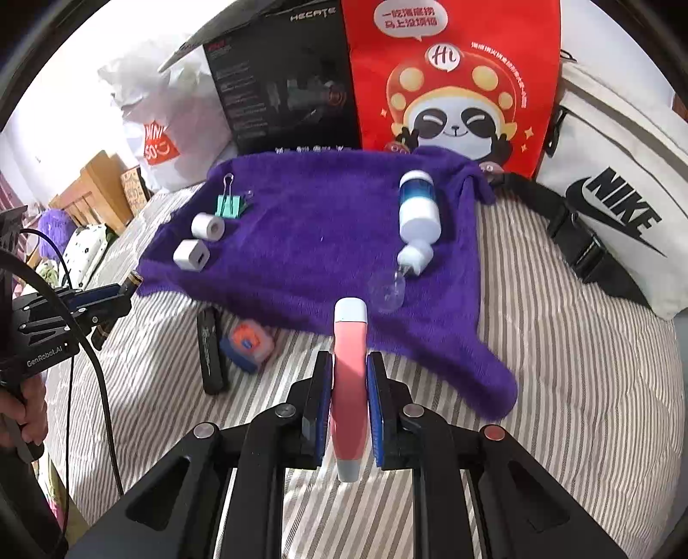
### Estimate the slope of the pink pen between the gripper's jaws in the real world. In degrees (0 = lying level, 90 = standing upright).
7 degrees

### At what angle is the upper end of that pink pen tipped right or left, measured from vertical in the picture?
Right by 1 degree

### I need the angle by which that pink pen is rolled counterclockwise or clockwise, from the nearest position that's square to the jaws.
Clockwise by 1 degree

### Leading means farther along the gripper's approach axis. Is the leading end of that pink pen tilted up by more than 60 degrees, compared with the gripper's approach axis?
No

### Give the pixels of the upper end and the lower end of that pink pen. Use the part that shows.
[350, 297] and [347, 482]

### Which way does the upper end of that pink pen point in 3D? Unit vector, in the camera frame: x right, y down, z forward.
x=0.03, y=-0.87, z=0.50

